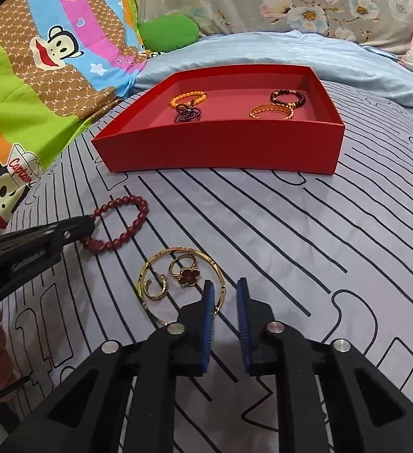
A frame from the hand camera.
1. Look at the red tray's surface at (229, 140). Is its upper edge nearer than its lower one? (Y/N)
Y
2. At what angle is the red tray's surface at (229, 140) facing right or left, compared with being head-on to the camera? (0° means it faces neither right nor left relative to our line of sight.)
left by 13°
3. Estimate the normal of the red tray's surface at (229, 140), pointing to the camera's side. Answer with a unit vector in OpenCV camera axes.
[-0.24, 0.83, -0.51]
